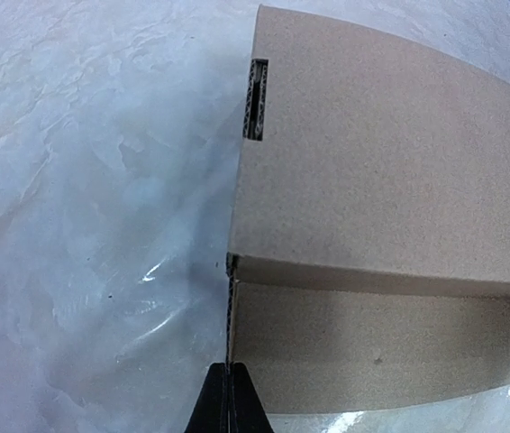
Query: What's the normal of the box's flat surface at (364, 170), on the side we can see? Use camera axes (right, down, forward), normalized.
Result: [0.12, -0.29, -0.95]
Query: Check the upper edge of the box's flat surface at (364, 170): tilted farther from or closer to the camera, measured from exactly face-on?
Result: farther from the camera
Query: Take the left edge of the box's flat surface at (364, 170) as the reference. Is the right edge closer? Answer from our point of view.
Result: no
